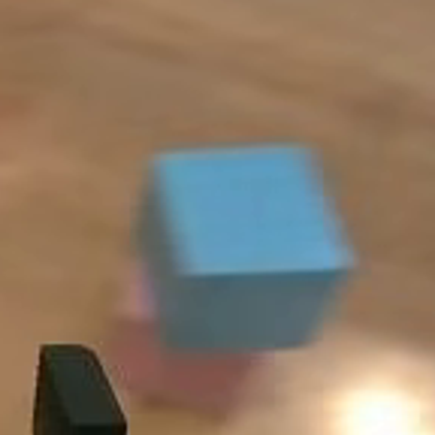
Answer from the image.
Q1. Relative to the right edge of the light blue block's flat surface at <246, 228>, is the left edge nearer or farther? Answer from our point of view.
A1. Nearer.

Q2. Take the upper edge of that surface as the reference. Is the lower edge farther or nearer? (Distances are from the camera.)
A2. Nearer.

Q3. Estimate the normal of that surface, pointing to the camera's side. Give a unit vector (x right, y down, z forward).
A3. (0.19, -0.60, -0.78)

